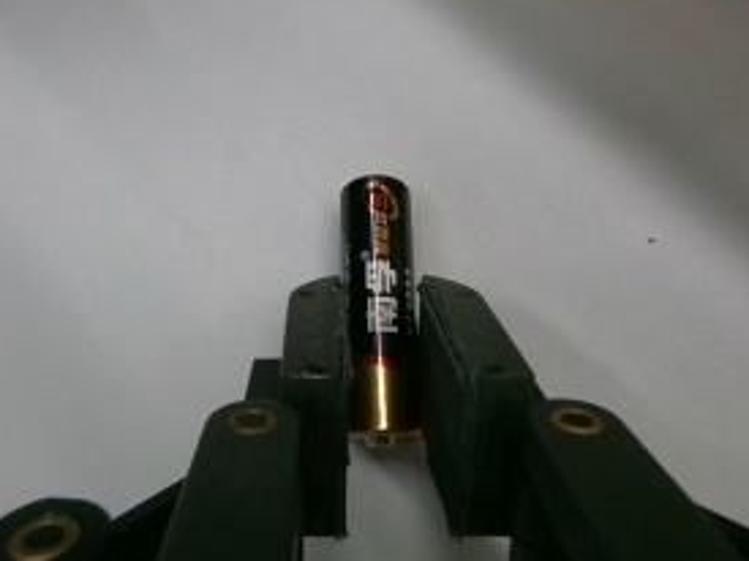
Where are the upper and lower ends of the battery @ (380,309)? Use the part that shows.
(379,175) and (380,445)

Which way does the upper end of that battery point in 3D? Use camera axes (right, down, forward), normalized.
[0.00, -0.91, 0.42]

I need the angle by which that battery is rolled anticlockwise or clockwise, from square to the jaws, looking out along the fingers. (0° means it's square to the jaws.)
2 degrees clockwise

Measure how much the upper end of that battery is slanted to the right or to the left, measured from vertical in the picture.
0 degrees

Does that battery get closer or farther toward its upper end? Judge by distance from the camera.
farther

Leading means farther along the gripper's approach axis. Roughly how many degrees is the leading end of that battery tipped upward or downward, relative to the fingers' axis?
48 degrees up

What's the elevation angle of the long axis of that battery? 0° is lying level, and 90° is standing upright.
1 degree

